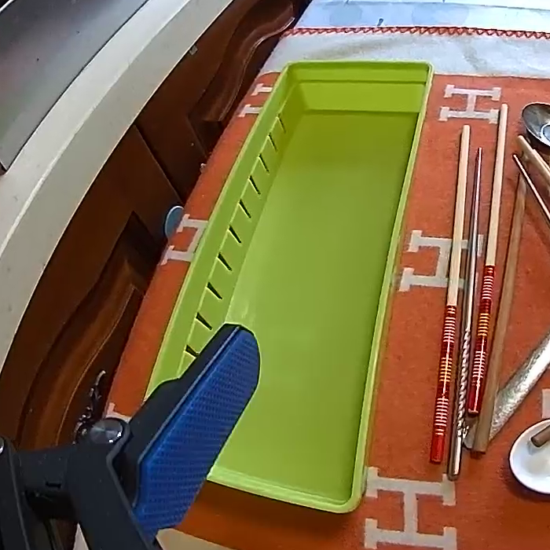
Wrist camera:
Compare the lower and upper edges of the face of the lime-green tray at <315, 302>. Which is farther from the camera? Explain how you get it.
Normal (right, down, forward): (-0.30, -0.49, -0.82)
Result: Upper
